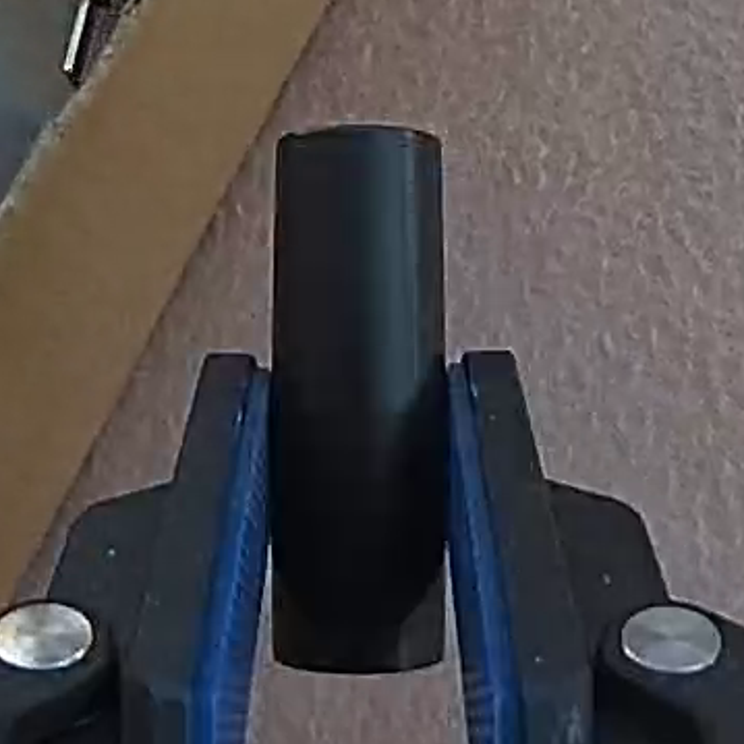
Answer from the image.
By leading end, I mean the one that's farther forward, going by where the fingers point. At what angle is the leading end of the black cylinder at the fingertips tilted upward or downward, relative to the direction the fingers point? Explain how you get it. Ends: upper x=362, y=127; lower x=357, y=672
Axis, lower to upper (right, down, forward): [0.01, -1.00, -0.03]
Fingers: [-0.01, -0.48, 0.88]
Result: Up by 63 deg
